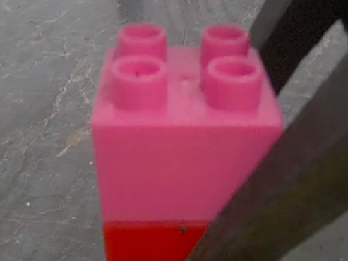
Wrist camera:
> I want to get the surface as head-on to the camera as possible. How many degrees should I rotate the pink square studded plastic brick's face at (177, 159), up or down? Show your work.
Normal (right, down, forward): x=0.01, y=0.43, z=-0.90
Result: turn it 29 degrees up
